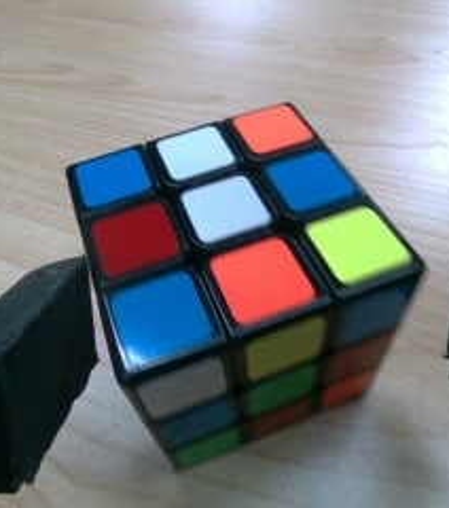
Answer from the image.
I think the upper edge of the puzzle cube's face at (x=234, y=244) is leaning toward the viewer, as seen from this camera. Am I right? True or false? false
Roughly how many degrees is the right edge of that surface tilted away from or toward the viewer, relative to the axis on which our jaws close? toward by 3 deg
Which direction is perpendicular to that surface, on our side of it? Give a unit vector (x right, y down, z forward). (-0.06, -0.58, -0.81)
